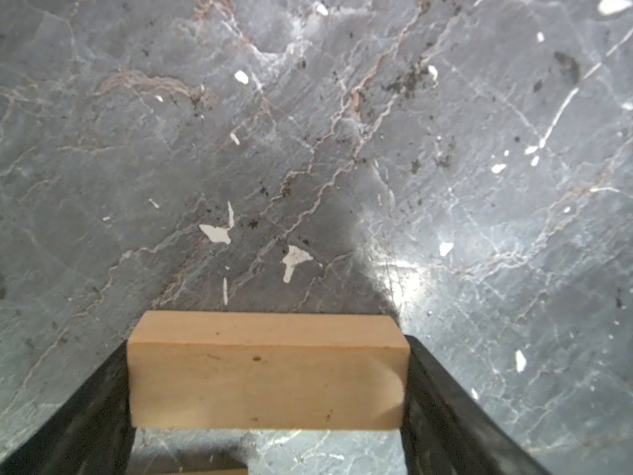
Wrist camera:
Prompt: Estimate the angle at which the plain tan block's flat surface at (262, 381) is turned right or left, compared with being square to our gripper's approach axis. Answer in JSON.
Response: {"direction": "none", "degrees": 0}

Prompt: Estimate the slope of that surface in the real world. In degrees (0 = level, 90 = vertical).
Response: 1°

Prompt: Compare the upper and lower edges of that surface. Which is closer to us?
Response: upper

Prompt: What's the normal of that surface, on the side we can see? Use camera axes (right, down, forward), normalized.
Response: (0.15, 0.30, -0.94)

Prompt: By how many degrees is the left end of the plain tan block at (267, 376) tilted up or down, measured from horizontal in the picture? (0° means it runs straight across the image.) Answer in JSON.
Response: {"direction": "up", "degrees": 2}

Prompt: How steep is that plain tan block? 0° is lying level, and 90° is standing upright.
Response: 1°

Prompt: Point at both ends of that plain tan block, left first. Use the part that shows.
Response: (122, 371) and (414, 380)

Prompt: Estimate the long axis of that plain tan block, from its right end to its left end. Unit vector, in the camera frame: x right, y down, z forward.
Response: (-0.99, -0.02, -0.17)

